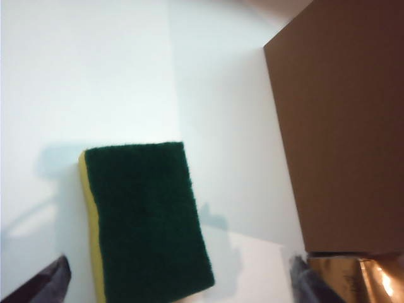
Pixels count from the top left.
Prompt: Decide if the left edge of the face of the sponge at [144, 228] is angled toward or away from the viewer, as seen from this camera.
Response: Toward

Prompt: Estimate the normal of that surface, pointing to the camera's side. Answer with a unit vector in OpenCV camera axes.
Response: (0.51, -0.29, -0.81)

